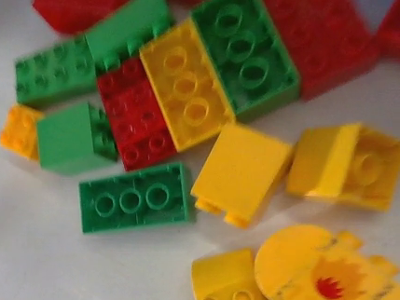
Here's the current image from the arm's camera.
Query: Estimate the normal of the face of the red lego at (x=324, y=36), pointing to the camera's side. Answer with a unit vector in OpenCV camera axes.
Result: [-0.22, -0.22, -0.95]
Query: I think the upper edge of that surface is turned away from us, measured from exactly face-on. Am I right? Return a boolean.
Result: true
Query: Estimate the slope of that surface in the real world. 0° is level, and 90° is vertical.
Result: 1 degree
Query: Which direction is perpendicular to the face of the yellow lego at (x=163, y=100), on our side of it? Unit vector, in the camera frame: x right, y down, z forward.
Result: [-0.19, -0.22, -0.96]
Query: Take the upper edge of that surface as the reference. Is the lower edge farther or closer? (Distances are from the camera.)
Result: closer
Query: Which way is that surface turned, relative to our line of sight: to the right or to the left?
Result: to the left
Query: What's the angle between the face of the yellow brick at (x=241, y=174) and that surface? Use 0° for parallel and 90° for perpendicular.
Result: 2 degrees
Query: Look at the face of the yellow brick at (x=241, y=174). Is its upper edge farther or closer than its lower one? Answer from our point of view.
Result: farther
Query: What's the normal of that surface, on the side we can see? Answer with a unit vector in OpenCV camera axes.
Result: [-0.22, -0.23, -0.95]
